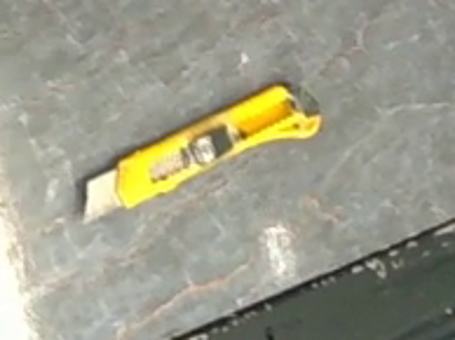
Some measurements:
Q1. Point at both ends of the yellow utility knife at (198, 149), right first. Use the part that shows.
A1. (312, 94) and (80, 206)

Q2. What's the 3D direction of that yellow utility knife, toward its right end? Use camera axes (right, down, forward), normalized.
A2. (0.79, -0.39, 0.47)

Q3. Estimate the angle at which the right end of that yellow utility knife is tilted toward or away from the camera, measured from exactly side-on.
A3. Away by 28°.

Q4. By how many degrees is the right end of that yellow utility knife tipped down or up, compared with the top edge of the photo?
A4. Up by 26°.

